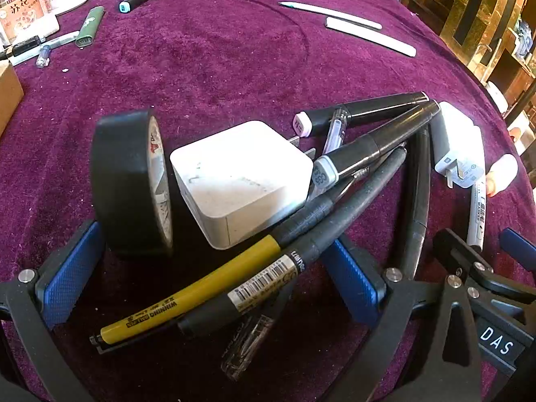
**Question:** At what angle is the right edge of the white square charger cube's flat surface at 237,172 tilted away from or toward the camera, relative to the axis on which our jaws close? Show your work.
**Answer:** Normal (right, down, forward): (0.06, -0.60, -0.80)
Line between the fingertips: (0.97, -0.02, 0.24)
Result: Toward by 7°

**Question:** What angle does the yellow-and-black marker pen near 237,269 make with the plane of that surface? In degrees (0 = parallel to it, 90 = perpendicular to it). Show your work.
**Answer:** Ends: left 96,342; right 361,168
Axis, right to left (right, down, forward): (-0.78, 0.56, -0.27)
Other normal: (0.06, -0.60, -0.80)
Result: 10°

